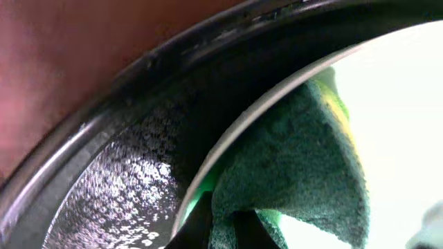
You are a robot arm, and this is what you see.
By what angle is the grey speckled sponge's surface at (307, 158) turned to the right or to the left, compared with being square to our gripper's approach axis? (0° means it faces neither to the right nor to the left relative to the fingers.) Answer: to the right by 9°
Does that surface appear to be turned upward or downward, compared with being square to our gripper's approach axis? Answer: upward
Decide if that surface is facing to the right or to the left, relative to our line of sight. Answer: to the right
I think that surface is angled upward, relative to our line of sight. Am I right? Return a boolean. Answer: false
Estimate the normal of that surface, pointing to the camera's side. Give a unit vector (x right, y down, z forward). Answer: (0.14, 0.16, -0.98)
